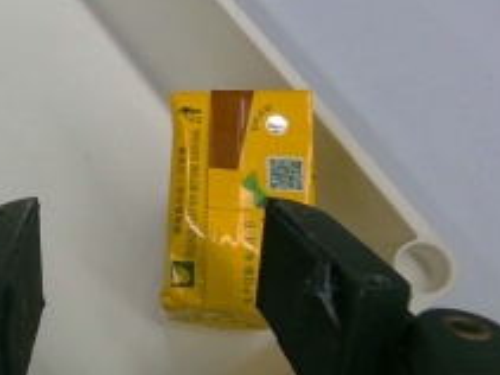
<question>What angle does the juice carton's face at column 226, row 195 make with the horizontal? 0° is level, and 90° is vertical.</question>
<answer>3°</answer>
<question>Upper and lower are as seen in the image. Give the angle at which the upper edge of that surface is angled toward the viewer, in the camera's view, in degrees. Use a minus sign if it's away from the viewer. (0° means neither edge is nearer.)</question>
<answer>-12</answer>
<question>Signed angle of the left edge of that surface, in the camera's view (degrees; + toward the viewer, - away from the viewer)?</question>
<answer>6</answer>
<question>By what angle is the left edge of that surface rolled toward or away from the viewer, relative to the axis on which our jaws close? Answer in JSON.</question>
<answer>{"direction": "away", "degrees": 6}</answer>
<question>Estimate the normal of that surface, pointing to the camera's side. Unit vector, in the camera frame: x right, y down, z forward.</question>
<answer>[0.14, -0.23, -0.96]</answer>
